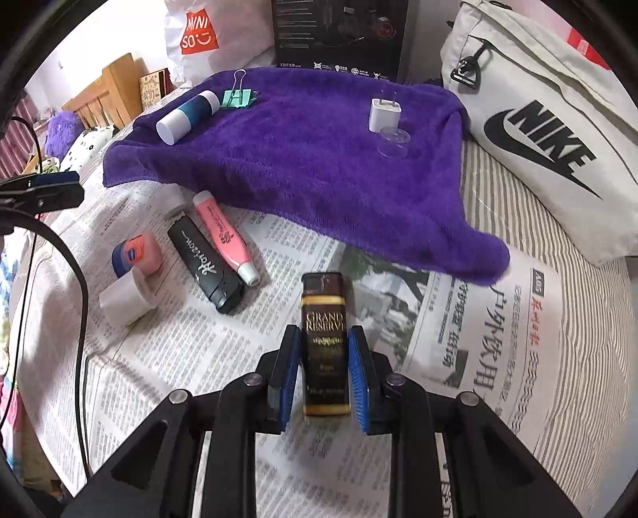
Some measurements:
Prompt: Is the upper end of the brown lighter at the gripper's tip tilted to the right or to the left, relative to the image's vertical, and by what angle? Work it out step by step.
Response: Ends: upper (322, 271); lower (326, 416)
Result: left by 1 degree

